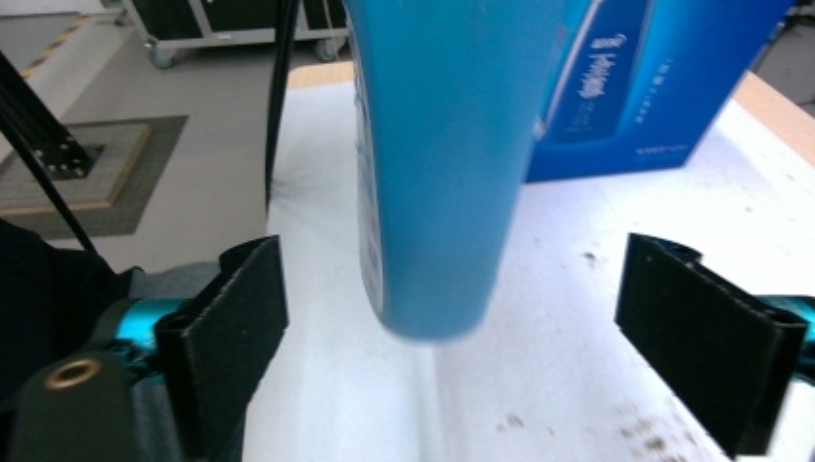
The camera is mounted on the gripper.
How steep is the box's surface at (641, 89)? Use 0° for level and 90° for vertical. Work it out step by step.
Normal (right, down, forward): x=0.12, y=0.75, z=-0.65
Up: x=-0.04, y=-0.65, z=-0.76
Result: 89 deg
